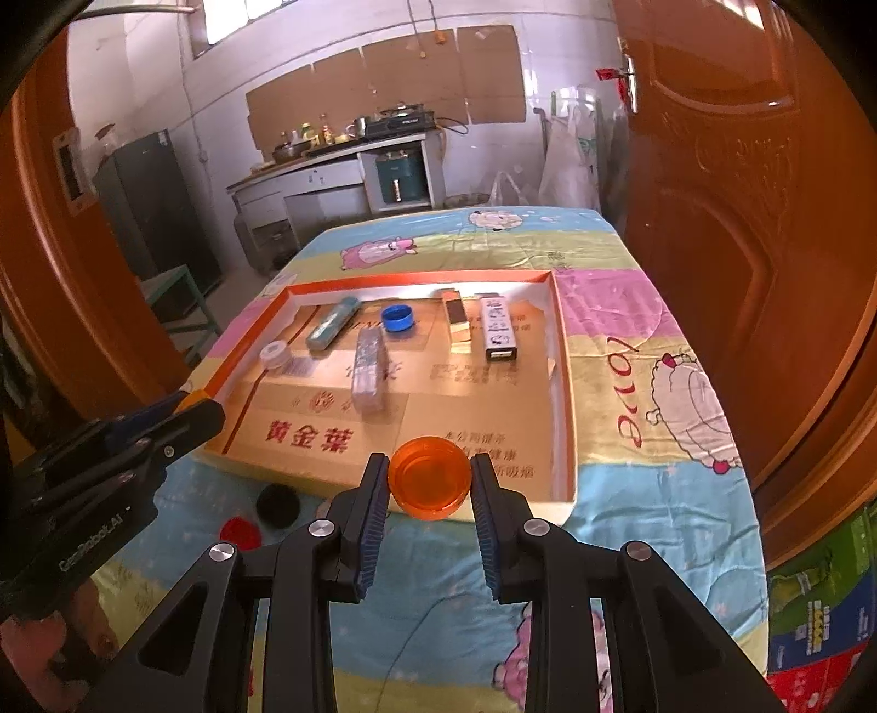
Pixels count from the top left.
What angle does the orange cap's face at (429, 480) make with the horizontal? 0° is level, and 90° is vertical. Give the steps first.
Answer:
Normal (right, down, forward): x=-0.12, y=-0.35, z=-0.93
Up: x=-0.14, y=-0.74, z=-0.65
Result: 28°
